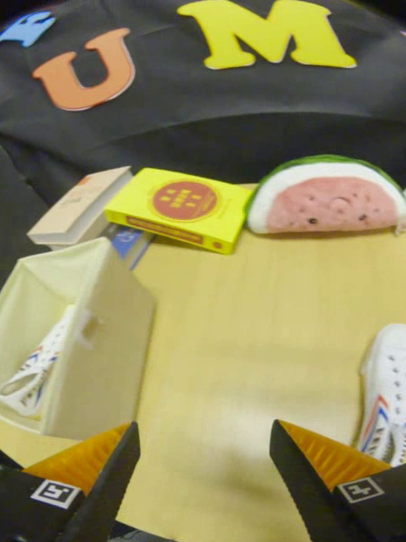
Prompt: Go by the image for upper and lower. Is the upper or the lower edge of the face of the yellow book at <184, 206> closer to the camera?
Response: the lower edge

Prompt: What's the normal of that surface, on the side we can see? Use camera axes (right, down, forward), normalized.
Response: x=0.00, y=-0.52, z=-0.85

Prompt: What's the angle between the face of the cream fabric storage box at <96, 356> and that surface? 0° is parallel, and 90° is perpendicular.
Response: 72°

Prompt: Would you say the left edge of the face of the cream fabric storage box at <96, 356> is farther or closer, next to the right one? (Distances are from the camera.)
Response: closer

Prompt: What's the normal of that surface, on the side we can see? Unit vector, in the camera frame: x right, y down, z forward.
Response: x=0.95, y=-0.11, z=-0.30

